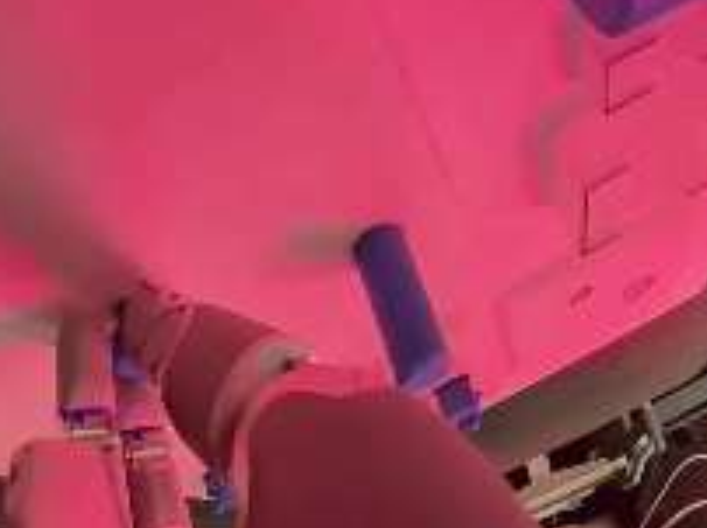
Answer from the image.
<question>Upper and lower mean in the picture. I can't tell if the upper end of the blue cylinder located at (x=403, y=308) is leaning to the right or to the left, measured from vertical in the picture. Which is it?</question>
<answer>Left.</answer>
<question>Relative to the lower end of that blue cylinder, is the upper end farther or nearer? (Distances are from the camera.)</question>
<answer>Farther.</answer>
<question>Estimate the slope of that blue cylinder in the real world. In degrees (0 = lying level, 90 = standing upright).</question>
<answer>86 degrees.</answer>
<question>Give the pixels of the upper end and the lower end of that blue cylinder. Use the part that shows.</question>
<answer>(x=373, y=229) and (x=430, y=389)</answer>
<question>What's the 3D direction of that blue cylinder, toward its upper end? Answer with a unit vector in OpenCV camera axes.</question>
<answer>x=-0.31, y=-0.74, z=0.59</answer>
